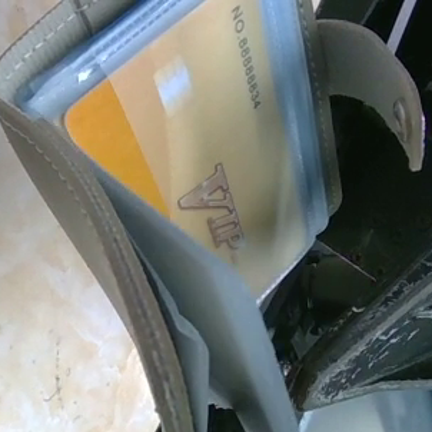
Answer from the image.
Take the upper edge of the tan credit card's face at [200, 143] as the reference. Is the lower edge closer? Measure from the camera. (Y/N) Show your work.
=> Normal (right, down, forward): x=0.66, y=0.28, z=-0.70
Result: N
